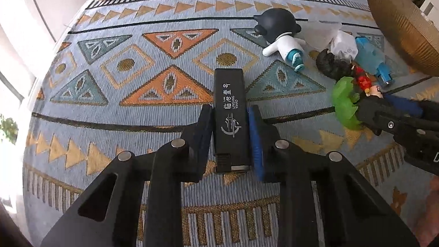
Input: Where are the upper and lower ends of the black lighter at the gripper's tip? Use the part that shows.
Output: 227,67 and 233,172
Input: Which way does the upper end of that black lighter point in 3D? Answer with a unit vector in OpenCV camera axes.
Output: x=-0.02, y=-0.93, z=0.36
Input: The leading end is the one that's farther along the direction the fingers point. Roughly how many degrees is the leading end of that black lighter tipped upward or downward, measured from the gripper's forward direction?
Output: 34° upward
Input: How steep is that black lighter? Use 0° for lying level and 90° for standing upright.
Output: 1°
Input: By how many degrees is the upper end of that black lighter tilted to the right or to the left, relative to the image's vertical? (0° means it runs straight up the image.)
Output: 3° to the left
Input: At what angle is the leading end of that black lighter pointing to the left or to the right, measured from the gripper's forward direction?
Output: 3° to the left
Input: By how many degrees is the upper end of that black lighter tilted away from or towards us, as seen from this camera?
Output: 24° away from us
